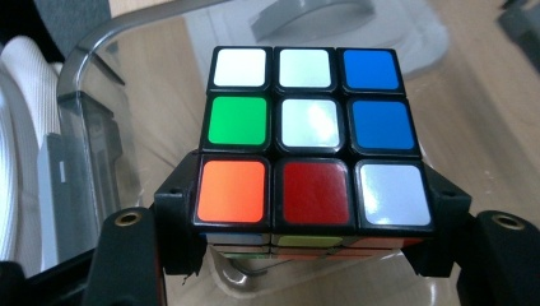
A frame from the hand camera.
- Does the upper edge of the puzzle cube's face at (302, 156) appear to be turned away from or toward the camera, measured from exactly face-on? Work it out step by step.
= Normal (right, down, forward): x=-0.01, y=-0.41, z=-0.91
Result: away from the camera
